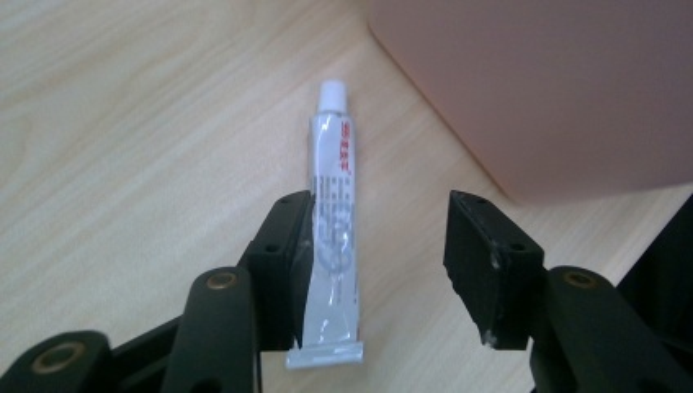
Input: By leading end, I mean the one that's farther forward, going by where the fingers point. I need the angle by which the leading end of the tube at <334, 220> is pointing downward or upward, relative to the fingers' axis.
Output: 69 degrees upward
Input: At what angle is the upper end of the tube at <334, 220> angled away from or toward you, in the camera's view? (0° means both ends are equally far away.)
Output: 0 degrees
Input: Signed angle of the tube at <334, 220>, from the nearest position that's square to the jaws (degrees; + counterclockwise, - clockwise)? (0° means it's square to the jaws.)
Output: 1
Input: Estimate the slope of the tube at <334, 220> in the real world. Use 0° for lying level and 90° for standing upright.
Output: 5 degrees
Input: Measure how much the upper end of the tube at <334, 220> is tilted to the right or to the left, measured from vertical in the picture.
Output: 1 degree to the left
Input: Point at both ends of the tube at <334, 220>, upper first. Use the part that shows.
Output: <332, 80> and <335, 367>
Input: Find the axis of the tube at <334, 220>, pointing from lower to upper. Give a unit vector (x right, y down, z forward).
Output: [-0.01, -1.00, 0.07]
